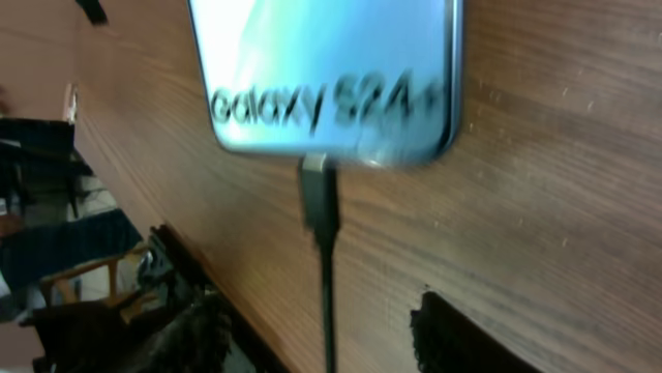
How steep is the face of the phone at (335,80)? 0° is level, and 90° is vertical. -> 16 degrees
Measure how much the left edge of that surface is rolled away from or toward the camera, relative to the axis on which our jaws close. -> 26 degrees away
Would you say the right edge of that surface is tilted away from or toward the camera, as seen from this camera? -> toward
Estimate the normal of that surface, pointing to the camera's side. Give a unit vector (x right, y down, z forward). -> (-0.44, 0.29, -0.85)
